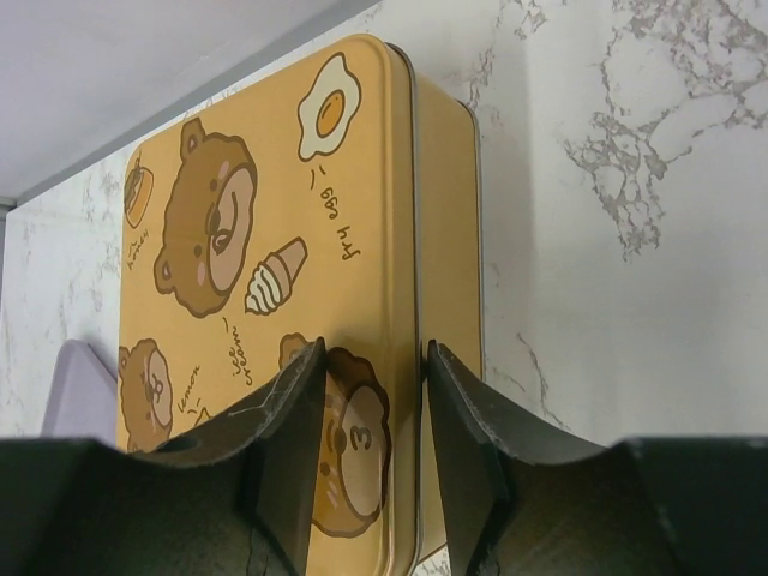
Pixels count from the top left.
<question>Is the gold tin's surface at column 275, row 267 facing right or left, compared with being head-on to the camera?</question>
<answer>left</answer>
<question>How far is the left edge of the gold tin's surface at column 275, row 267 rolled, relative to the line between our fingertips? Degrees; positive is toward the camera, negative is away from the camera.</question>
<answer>-38</answer>
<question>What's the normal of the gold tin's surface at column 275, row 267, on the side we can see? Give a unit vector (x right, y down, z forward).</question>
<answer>[-0.61, -0.06, -0.79]</answer>
